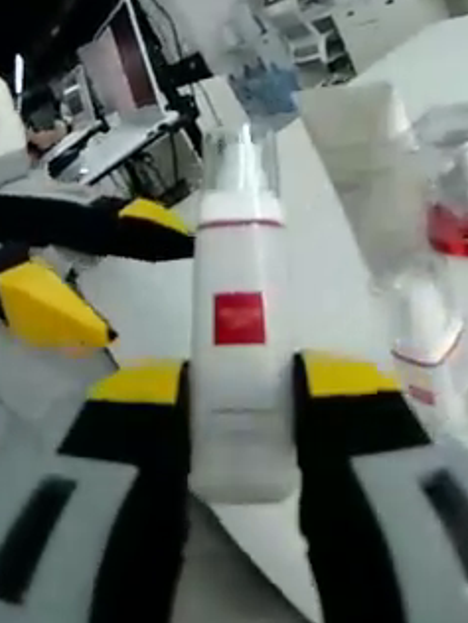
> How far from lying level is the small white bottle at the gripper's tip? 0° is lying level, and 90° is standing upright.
33°.
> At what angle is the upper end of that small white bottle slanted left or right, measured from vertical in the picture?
0°.
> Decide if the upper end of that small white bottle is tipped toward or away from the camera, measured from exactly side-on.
Away.
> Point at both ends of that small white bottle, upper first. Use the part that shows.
x=243, y=125 and x=240, y=502
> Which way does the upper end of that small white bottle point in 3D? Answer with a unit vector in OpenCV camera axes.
[0.01, -0.98, 0.22]
